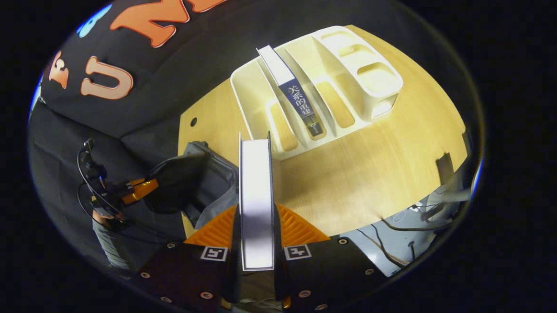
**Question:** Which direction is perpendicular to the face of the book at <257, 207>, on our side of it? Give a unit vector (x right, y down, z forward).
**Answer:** x=0.12, y=-0.37, z=-0.92

